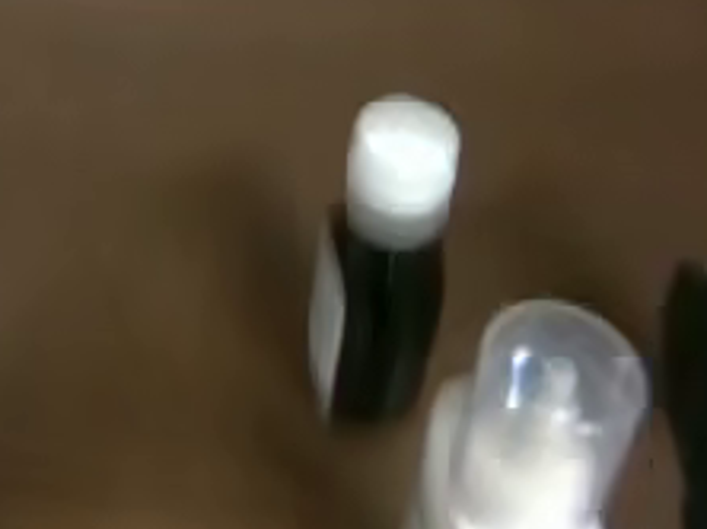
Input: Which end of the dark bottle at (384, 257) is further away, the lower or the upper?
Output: The lower end
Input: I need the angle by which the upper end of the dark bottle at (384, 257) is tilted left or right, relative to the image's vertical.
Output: 9 degrees right
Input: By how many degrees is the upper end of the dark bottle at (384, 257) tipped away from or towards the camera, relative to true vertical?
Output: 7 degrees away from the camera
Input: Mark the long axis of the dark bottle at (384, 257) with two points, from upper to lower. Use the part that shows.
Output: (410, 98) and (356, 426)
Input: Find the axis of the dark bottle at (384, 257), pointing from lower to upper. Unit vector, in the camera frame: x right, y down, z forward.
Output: (0.13, -0.74, -0.66)
